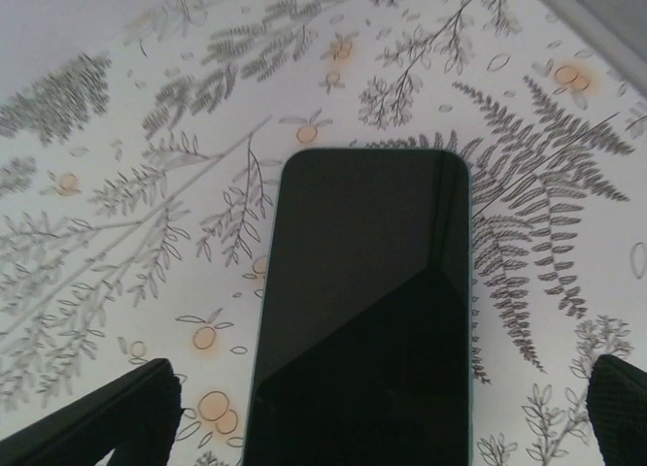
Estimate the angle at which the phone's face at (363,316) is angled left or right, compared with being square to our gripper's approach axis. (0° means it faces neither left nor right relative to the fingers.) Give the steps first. Normal (right, down, forward): [-0.26, -0.25, -0.93]
Fingers: [0.15, -0.42, 0.90]
Result: Left by 7°.
